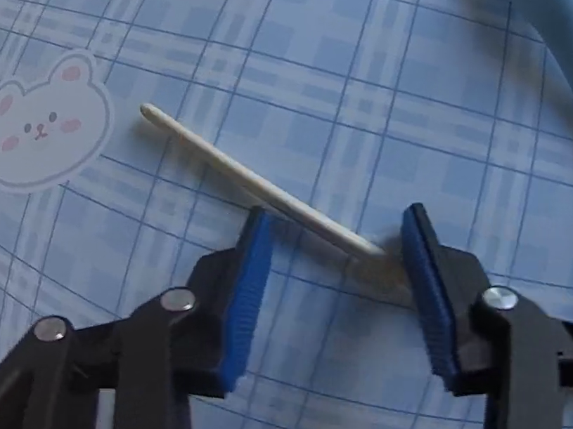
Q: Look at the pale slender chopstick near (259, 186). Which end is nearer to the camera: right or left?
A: the right end
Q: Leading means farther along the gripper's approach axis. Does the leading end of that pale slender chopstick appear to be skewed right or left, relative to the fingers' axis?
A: left
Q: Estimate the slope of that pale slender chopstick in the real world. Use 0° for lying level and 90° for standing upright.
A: 0°
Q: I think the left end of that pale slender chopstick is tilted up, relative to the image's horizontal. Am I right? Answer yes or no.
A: yes
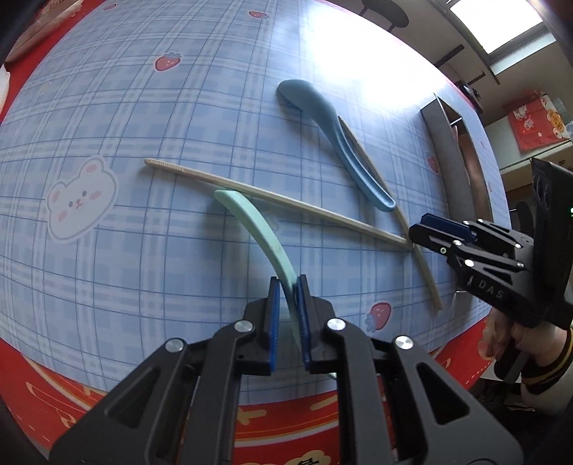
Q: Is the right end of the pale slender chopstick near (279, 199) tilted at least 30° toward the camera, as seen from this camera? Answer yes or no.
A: no
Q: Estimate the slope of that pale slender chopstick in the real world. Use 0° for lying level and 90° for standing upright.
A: 0°
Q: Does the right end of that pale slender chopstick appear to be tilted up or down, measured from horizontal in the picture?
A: down
